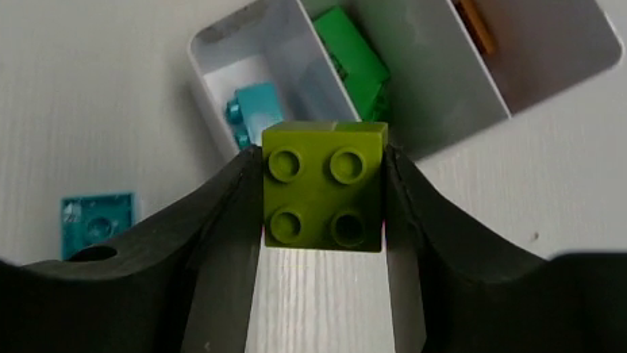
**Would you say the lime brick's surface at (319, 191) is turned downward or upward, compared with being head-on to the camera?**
down

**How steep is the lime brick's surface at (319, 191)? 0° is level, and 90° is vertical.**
25 deg

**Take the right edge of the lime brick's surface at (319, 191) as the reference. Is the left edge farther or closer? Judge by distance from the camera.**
farther

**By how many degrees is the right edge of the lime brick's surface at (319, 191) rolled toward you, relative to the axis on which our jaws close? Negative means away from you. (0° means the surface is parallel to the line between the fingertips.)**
6

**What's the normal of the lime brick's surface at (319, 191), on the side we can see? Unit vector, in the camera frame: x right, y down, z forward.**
x=-0.16, y=0.14, z=-0.98

